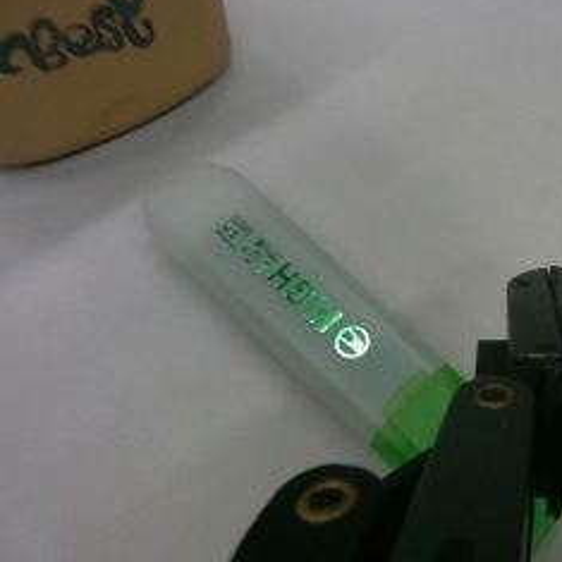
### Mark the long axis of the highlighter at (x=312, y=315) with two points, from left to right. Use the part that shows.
(x=164, y=180) and (x=441, y=432)

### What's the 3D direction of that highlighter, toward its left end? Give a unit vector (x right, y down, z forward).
x=-0.63, y=-0.62, z=0.47

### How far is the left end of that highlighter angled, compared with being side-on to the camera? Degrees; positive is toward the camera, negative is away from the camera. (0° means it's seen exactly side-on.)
-26

